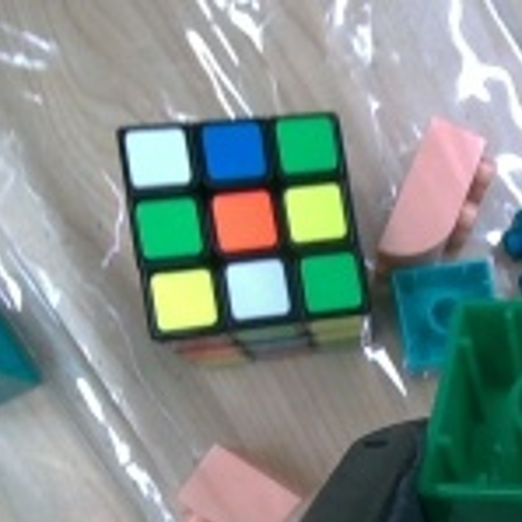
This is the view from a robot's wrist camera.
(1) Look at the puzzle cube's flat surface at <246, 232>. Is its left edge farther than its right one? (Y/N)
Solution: Y
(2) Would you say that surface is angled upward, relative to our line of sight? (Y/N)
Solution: Y
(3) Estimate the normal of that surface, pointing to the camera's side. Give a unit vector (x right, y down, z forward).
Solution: x=-0.12, y=-0.23, z=-0.97
